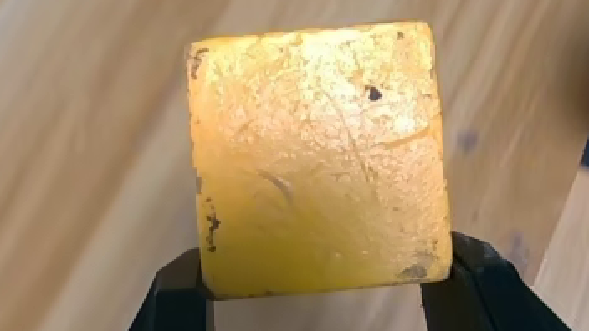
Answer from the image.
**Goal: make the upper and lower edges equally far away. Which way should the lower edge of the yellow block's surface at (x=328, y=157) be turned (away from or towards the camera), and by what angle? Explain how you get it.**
Normal (right, down, forward): x=0.05, y=-0.09, z=-0.99
Result: Turn it 6° away from the camera

